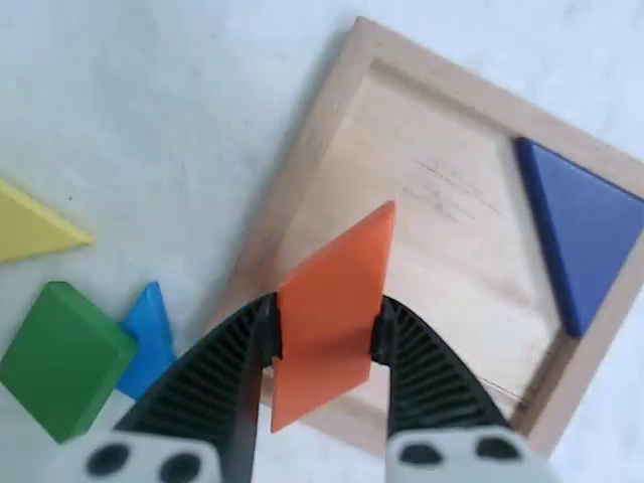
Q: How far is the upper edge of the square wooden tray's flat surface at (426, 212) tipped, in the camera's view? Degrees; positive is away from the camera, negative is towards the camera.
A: -1
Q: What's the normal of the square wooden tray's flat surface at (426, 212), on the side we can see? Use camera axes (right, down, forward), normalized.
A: [0.05, 0.08, -1.00]
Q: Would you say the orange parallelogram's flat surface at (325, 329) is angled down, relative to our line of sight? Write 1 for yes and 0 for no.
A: 1
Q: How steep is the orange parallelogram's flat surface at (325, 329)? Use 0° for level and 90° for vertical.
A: 21°
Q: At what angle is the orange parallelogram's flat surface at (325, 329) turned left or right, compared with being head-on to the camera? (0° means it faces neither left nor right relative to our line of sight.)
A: right by 3°
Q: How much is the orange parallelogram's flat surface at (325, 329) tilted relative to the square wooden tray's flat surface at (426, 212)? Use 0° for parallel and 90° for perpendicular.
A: 22°
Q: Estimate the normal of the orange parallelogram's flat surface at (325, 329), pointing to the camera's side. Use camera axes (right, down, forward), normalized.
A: [0.03, 0.44, -0.90]
